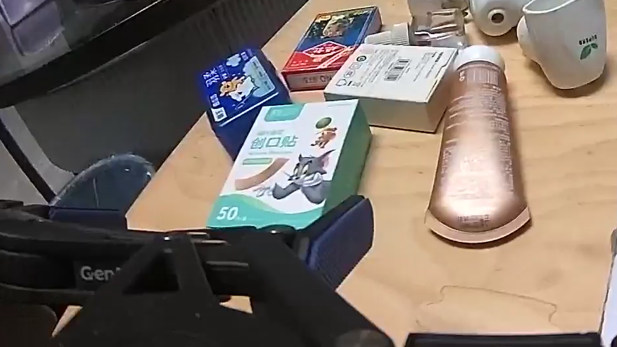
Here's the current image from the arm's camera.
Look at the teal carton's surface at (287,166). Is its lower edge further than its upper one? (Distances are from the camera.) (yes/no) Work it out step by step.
Normal (right, down, forward): x=-0.36, y=-0.66, z=-0.66
Result: no
